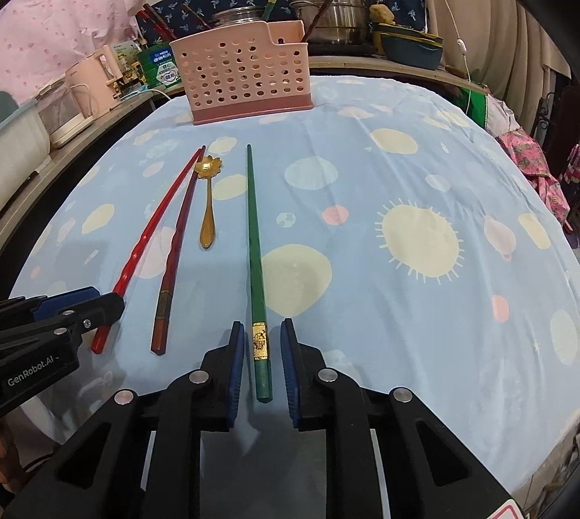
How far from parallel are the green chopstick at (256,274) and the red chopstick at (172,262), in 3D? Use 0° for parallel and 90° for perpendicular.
1°
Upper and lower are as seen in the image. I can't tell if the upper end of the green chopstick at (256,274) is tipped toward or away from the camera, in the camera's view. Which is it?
away
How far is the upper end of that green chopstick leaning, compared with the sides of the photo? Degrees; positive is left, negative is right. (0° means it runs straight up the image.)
3
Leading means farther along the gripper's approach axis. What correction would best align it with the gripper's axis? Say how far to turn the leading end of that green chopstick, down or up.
turn it 39° down
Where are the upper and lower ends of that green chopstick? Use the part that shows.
(249,144) and (264,403)
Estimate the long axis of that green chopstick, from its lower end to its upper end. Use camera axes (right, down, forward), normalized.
(-0.13, -0.78, 0.61)
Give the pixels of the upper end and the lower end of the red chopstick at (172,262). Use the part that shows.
(196,171) and (157,354)
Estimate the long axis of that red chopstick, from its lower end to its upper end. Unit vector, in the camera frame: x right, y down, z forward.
(-0.11, -0.78, 0.61)
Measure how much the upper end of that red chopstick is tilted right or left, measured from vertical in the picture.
12° right
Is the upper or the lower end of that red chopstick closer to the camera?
lower
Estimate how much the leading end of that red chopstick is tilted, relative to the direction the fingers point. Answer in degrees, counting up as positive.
39
